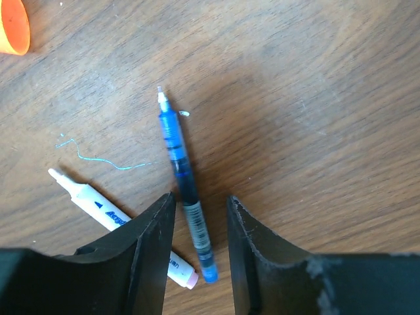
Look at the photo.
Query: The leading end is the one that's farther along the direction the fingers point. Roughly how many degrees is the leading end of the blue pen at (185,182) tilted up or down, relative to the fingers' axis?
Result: 59° up
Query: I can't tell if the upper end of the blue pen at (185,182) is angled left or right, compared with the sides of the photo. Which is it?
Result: left
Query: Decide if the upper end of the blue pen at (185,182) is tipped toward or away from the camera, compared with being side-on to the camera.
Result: toward the camera
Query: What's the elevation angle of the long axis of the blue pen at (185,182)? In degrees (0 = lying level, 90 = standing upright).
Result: 1°
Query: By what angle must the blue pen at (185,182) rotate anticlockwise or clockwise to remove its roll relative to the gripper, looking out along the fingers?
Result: turn it 15° clockwise
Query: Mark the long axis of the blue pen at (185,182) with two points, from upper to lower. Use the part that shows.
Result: (160,86) and (213,282)
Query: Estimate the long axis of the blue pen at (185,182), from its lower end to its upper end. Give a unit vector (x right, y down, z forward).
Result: (-0.22, -0.93, -0.28)
